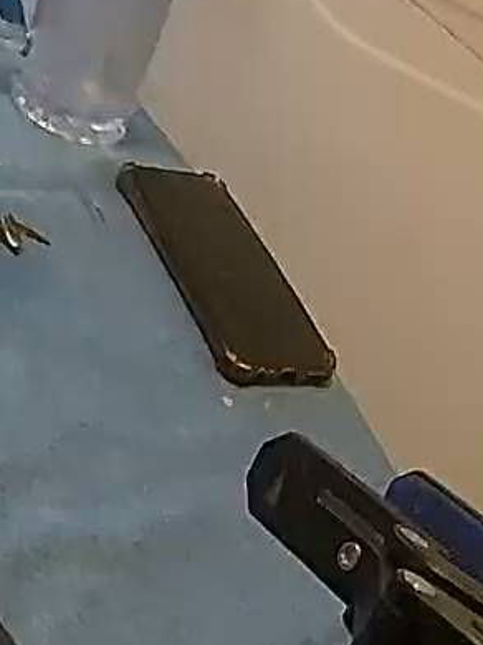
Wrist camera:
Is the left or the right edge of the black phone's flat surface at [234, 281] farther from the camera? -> Right.
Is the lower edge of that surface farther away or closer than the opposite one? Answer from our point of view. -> Closer.
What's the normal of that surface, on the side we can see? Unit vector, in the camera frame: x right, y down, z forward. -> [0.46, -0.72, -0.51]
